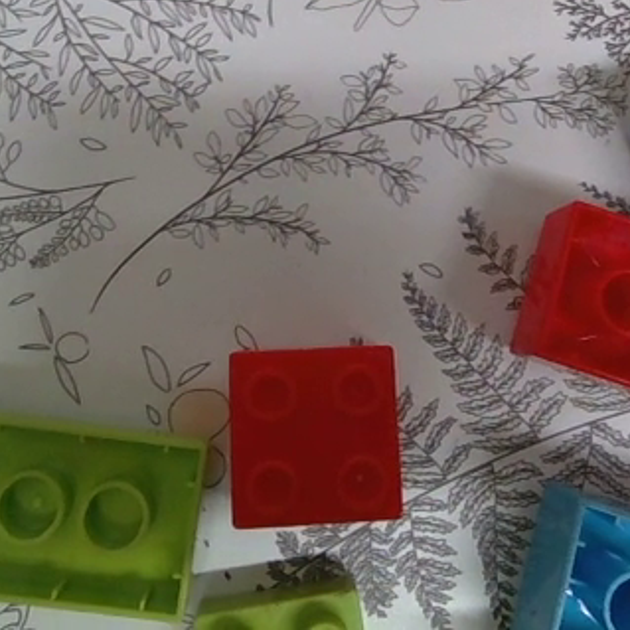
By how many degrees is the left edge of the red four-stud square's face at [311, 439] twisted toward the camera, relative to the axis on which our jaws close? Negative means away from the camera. 4
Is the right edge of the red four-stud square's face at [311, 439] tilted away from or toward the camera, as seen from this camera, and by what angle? Away by 1°.
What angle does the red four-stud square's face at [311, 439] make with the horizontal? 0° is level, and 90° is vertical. 3°.
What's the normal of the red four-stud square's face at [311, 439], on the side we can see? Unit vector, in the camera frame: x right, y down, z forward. x=0.03, y=-0.08, z=-1.00
